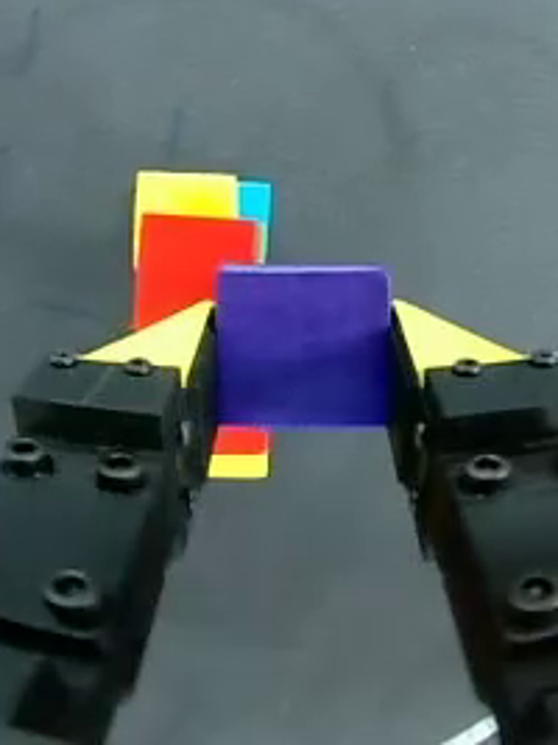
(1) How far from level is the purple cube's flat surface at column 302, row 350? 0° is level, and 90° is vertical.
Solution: 6°
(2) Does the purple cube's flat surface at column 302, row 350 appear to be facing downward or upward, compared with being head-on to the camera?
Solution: down
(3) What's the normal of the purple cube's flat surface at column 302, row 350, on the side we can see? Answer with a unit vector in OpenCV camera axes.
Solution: (-0.02, 0.23, -0.97)
